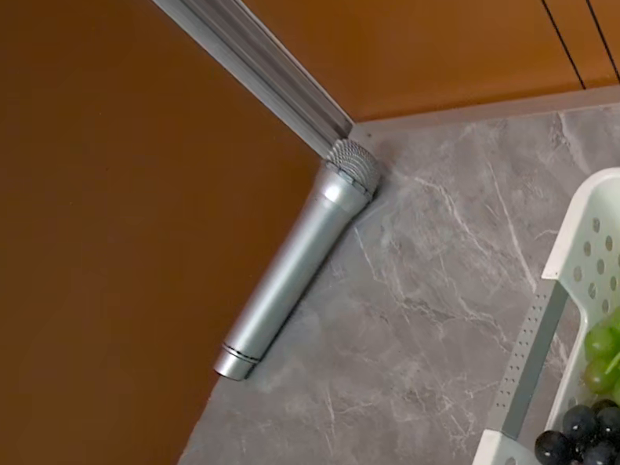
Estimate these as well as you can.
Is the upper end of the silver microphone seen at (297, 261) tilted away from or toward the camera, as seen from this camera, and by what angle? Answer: 4° toward
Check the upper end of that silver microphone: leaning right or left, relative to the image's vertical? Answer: Right
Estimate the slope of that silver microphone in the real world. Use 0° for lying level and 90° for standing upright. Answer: 5°
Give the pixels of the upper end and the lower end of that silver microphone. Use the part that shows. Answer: (365, 149) and (226, 377)
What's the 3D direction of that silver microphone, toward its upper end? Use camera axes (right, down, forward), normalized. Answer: x=0.54, y=-0.84, z=-0.02
